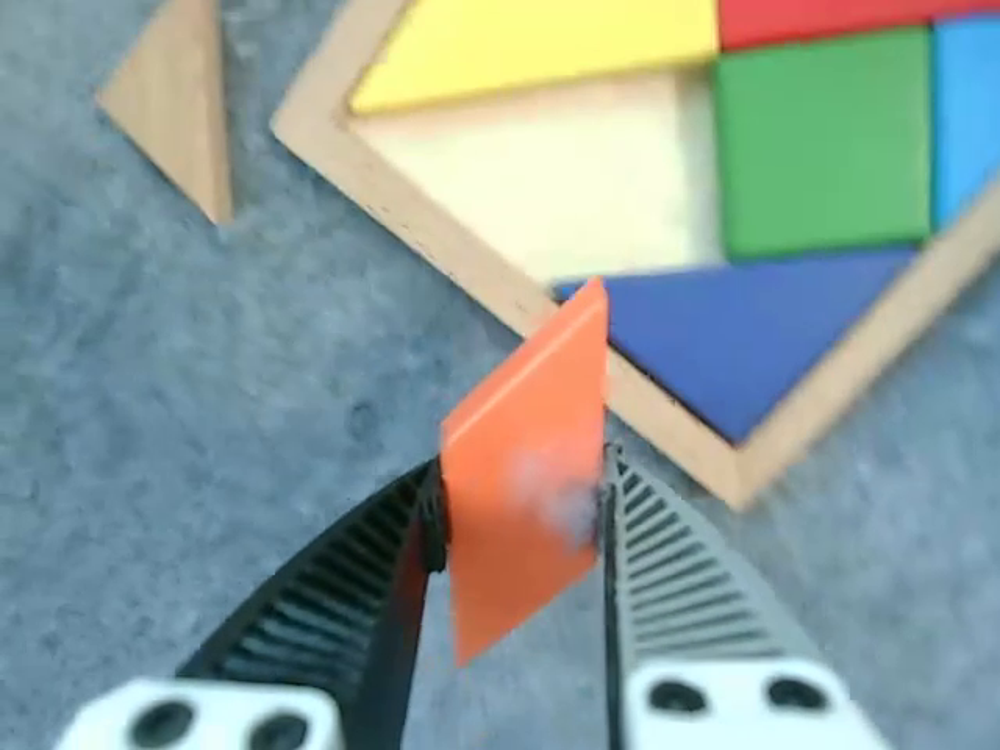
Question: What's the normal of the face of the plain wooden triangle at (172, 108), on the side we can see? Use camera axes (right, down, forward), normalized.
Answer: (-0.17, 0.19, -0.97)

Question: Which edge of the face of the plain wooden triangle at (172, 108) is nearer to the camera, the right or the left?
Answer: The right edge.

